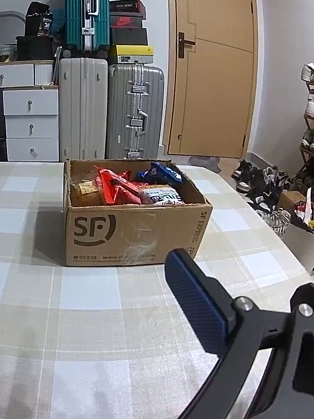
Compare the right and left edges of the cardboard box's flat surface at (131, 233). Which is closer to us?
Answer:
The left edge.
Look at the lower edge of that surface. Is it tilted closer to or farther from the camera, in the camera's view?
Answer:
Farther from the camera.
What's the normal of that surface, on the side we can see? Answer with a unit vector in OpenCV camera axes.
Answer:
x=0.30, y=0.47, z=-0.83
